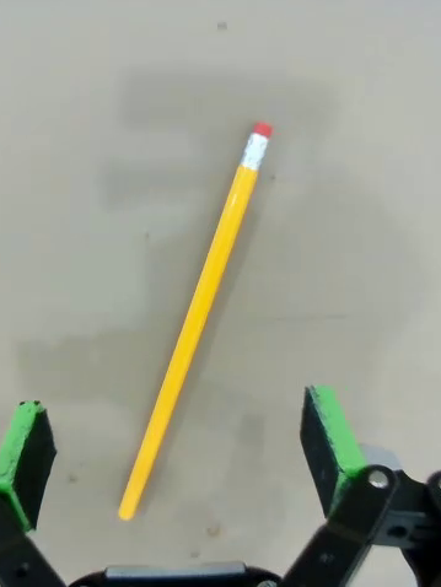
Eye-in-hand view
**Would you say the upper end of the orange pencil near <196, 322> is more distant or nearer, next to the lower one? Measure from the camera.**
Nearer

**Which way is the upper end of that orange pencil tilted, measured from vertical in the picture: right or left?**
Right

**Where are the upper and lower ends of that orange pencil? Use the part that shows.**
<265, 123> and <122, 519>

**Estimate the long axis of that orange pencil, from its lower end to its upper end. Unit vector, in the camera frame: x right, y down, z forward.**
(0.33, -0.91, -0.23)

